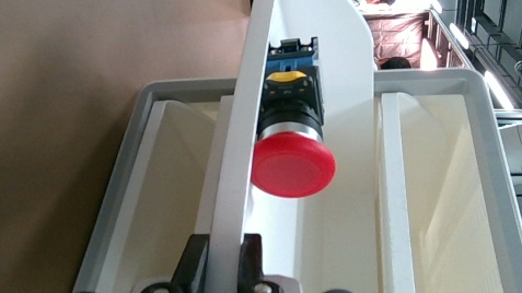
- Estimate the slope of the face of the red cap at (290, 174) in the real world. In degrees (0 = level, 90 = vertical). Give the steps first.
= Normal (right, down, forward): (0.01, 0.73, -0.68)
Up: (0.98, 0.03, -0.20)
Result: 81 degrees.
